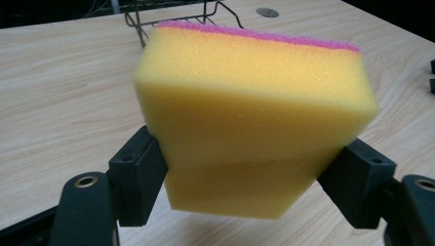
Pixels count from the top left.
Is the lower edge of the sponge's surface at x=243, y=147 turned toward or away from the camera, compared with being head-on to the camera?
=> Away
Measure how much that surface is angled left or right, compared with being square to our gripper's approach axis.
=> 6 deg left
